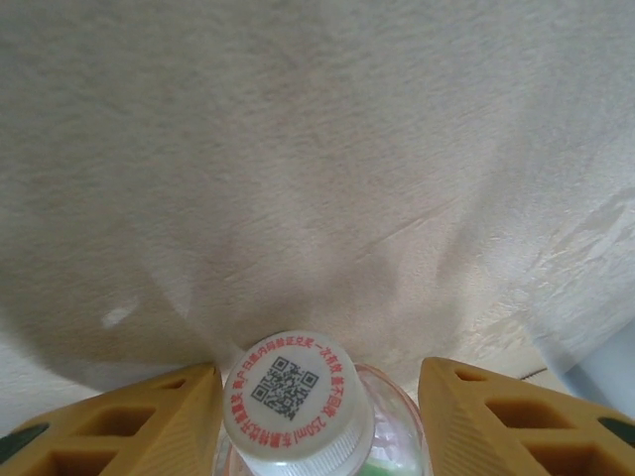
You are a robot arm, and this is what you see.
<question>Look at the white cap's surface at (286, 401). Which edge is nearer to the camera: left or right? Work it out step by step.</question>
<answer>Normal (right, down, forward): (-0.14, -0.73, -0.66)
Result: the right edge</answer>
